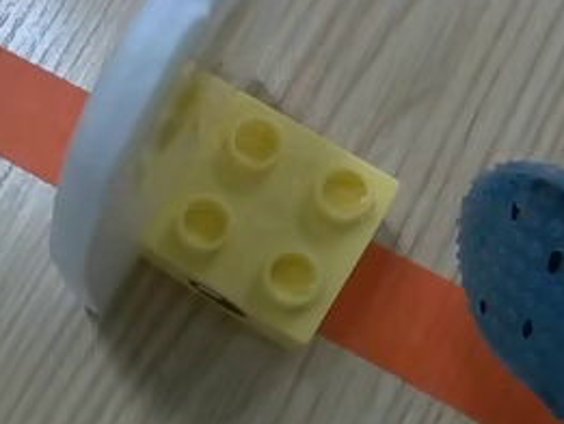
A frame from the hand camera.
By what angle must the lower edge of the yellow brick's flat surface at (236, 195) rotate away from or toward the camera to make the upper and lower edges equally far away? turn it 12° away from the camera
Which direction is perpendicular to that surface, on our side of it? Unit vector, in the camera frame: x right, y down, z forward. (0.08, -0.18, -0.98)
